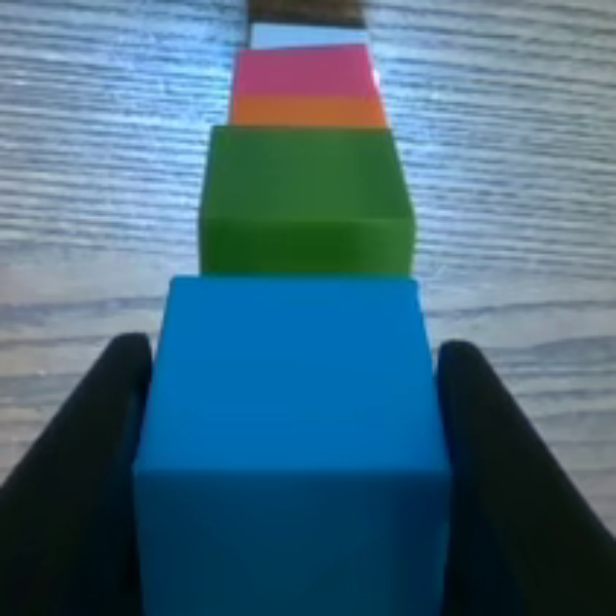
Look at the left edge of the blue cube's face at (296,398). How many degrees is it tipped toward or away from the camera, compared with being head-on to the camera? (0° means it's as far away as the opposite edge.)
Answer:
1 degree toward
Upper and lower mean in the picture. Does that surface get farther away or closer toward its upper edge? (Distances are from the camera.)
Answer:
farther away
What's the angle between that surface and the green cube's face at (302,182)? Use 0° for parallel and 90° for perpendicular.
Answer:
3 degrees
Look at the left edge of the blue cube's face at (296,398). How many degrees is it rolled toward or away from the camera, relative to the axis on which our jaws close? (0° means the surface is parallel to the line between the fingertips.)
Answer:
1 degree away
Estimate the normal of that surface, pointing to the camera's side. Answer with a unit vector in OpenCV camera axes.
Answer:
x=0.02, y=-0.75, z=-0.66
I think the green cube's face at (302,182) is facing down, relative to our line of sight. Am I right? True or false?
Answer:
false
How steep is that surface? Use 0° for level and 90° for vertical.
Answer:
85 degrees
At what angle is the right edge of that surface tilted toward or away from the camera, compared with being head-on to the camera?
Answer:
1 degree away
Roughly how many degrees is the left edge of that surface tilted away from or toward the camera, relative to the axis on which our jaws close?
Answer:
1 degree away
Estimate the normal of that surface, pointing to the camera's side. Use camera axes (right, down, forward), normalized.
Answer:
x=0.01, y=-0.79, z=-0.62
